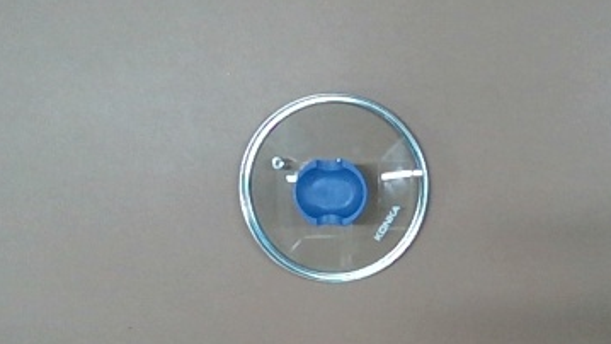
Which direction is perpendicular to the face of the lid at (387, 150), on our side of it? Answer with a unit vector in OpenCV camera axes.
(-0.13, 0.02, -0.99)
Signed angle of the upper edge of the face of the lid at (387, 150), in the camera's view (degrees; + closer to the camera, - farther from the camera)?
0
